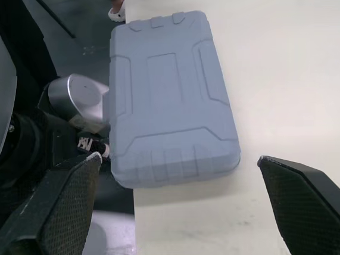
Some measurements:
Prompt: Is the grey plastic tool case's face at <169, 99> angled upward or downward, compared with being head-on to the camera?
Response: Upward.

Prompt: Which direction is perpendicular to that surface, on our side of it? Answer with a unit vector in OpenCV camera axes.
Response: [-0.13, -0.43, -0.89]

